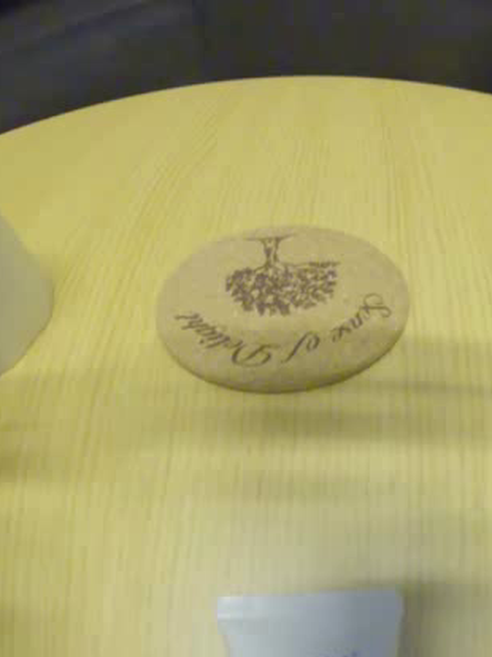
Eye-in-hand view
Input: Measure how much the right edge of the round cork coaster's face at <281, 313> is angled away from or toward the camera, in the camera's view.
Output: 3 degrees toward the camera
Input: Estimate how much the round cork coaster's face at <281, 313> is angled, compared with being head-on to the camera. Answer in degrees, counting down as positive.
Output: -44
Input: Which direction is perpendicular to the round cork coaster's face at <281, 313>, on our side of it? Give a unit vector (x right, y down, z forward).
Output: x=-0.10, y=-0.67, z=-0.73
